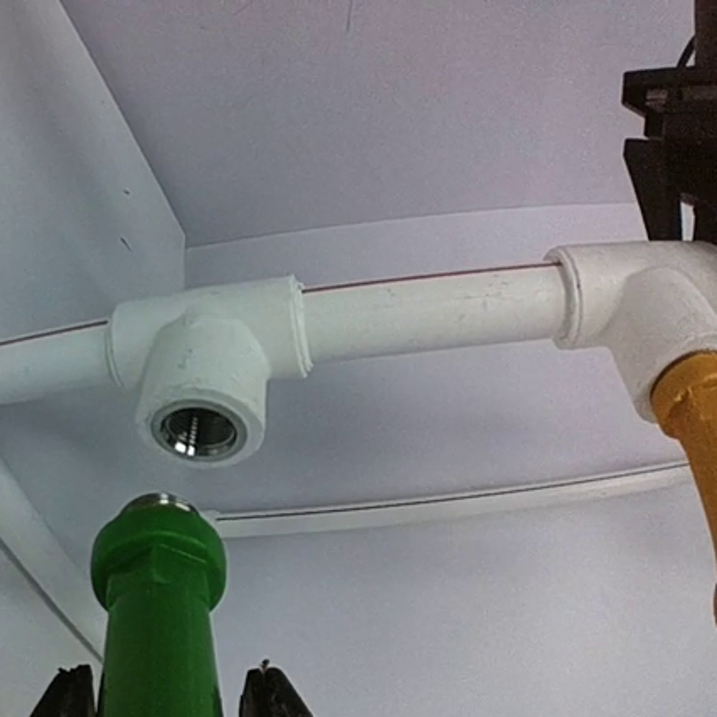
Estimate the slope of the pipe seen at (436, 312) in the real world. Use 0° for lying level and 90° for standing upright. 88°
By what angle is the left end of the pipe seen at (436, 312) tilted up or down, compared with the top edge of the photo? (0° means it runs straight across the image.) down by 7°
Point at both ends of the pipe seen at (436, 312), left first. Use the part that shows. (305, 328) and (566, 298)
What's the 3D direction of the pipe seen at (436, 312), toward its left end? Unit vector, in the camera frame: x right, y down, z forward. [-0.99, 0.12, -0.06]
